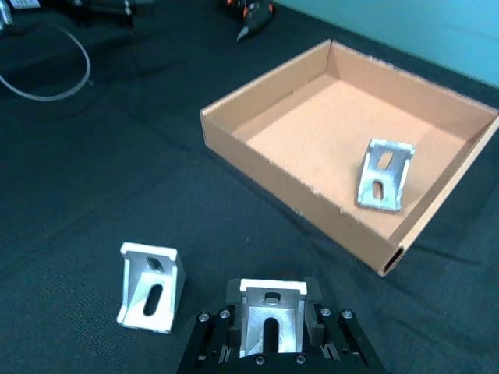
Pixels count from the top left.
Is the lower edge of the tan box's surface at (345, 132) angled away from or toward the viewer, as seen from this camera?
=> Toward.
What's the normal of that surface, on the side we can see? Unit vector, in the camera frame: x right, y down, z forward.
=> [0.02, -0.63, -0.77]
